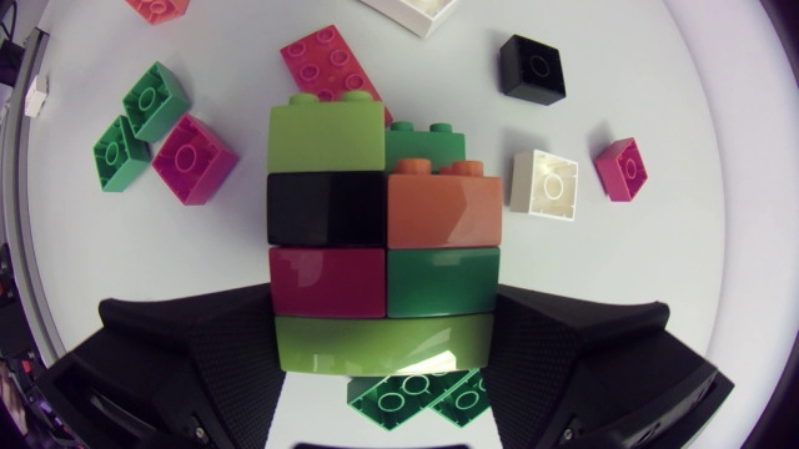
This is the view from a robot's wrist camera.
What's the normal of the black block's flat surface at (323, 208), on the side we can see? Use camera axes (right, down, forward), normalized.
(0.10, 0.07, -0.99)
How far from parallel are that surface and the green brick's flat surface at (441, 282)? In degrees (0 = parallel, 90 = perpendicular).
2 degrees
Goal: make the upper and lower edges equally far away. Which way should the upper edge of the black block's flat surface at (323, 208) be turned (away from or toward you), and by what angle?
Turn it 1 degree away from me
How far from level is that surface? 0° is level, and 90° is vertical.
3 degrees
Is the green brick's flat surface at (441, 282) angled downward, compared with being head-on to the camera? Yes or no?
Yes
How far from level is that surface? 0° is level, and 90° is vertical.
2 degrees
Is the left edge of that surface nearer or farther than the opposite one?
Nearer
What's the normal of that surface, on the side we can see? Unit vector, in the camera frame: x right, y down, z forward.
(0.11, 0.09, -0.99)
